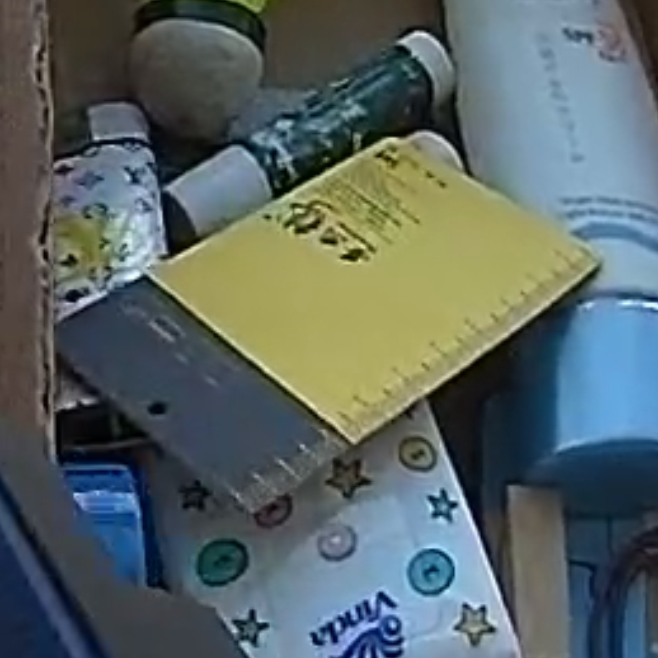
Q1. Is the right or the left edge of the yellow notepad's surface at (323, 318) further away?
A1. Right

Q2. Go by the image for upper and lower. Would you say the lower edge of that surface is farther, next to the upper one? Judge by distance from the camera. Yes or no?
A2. No

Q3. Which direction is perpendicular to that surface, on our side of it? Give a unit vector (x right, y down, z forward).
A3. (0.19, -0.75, -0.64)

